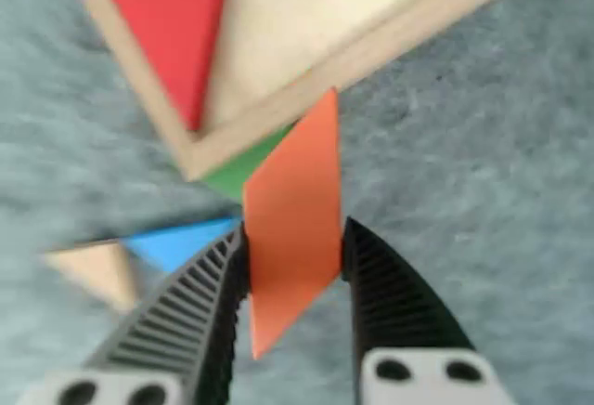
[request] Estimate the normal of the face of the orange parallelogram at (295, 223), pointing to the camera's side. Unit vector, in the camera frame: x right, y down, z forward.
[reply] (-0.10, 0.18, -0.98)
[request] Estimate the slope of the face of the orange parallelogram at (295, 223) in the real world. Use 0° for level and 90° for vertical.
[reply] 6 degrees
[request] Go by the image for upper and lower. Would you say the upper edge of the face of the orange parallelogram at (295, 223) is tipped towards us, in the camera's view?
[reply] yes
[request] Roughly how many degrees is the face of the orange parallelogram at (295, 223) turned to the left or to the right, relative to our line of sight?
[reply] 6 degrees to the left
